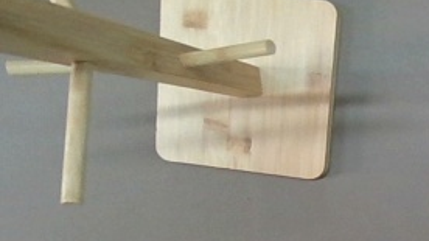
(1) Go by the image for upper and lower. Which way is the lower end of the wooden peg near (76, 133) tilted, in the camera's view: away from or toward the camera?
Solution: toward the camera
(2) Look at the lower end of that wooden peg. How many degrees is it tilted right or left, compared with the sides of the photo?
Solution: left by 4°
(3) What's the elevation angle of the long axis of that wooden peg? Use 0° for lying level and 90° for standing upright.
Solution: 19°
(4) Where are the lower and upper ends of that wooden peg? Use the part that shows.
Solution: (71, 203) and (82, 62)
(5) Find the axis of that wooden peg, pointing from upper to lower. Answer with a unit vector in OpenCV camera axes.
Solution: x=-0.06, y=0.92, z=-0.38
